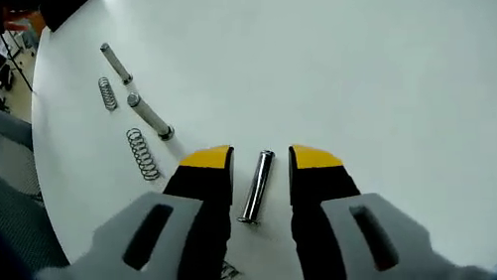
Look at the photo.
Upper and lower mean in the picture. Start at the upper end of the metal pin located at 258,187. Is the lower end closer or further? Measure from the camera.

Closer

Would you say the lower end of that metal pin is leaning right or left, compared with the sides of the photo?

Left

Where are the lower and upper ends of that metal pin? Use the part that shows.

247,223 and 268,150

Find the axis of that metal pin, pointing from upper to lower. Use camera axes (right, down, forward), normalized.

[-0.28, 0.87, -0.40]

